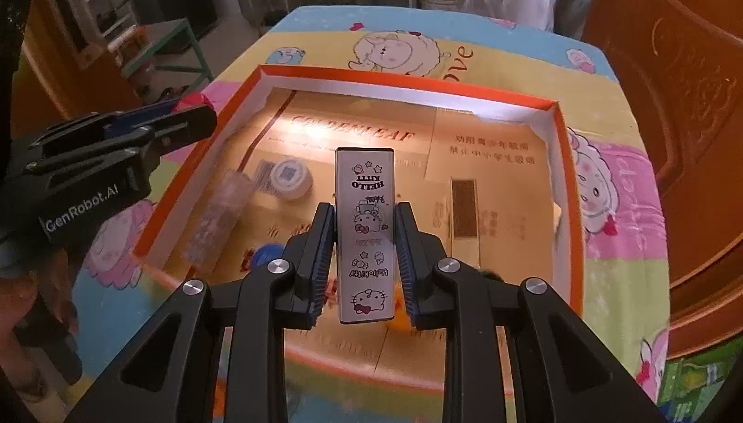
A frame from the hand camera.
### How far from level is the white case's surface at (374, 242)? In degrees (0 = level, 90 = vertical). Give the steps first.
Normal (right, down, forward): (0.07, -0.06, -1.00)
Up: (-0.06, -0.45, -0.89)
Result: 24 degrees

